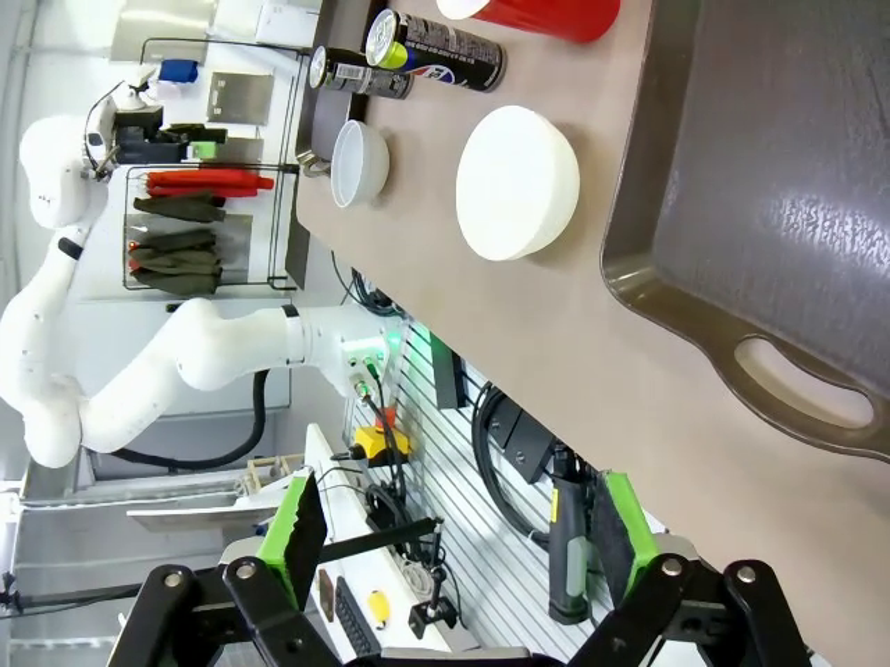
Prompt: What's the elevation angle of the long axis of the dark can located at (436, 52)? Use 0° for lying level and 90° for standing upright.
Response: 87°.

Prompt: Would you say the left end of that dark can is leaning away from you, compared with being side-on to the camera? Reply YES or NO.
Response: NO

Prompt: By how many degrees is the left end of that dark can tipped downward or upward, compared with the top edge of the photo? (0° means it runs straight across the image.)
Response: Up by 15°.

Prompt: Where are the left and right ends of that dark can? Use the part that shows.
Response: (368, 36) and (503, 73)

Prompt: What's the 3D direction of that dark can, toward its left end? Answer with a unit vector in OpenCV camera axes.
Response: [-0.84, 0.04, -0.55]

